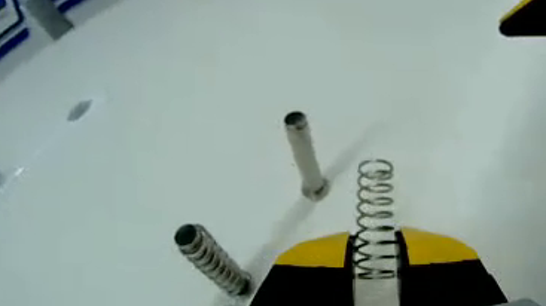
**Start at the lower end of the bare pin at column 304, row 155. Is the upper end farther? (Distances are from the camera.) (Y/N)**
N

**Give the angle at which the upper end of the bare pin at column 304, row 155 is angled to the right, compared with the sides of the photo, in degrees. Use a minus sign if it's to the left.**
-17

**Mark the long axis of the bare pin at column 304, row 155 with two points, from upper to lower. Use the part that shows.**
column 291, row 111 and column 318, row 198

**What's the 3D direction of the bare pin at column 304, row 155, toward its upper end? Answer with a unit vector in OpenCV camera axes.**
(-0.27, -0.67, -0.69)

